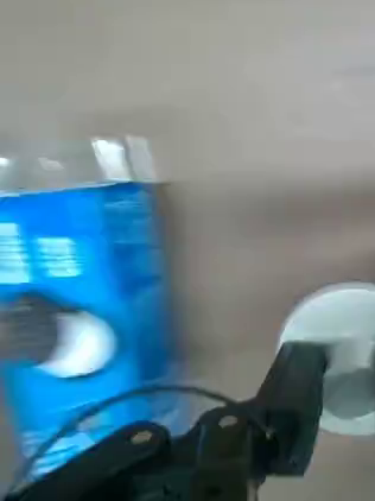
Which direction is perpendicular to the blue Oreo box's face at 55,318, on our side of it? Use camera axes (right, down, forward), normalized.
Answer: (-0.36, 0.23, -0.90)
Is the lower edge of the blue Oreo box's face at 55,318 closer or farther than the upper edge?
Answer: farther
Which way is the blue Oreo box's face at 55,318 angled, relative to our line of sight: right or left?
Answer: left
